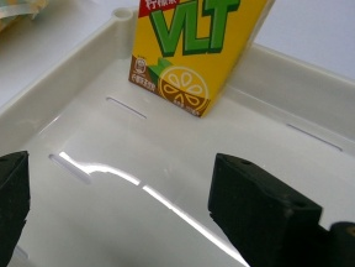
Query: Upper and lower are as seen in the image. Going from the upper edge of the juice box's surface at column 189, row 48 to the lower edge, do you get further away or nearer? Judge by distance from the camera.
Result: further away
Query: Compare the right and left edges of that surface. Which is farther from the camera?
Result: left
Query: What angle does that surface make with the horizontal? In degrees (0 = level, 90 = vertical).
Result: 85°
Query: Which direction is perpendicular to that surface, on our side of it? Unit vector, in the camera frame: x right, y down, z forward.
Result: [-0.44, 0.61, -0.65]
